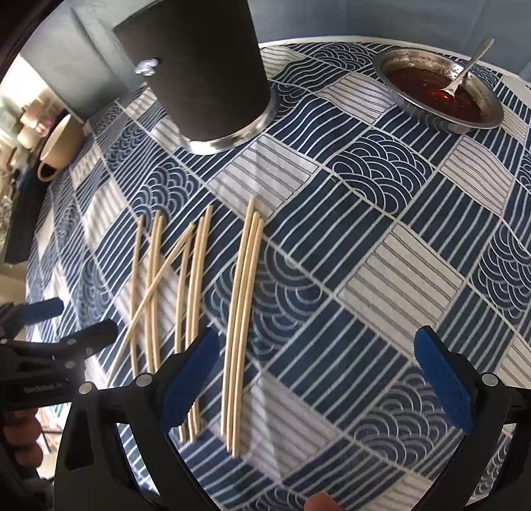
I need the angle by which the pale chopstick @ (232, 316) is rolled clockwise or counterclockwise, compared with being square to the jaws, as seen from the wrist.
Clockwise by 7°
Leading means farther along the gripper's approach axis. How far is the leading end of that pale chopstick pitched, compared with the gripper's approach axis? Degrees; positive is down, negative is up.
-63
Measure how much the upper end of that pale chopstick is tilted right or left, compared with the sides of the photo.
Right by 7°
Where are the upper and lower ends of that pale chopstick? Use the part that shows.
(253, 196) and (224, 436)
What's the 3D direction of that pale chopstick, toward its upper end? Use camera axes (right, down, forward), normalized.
x=0.15, y=-0.97, z=0.21
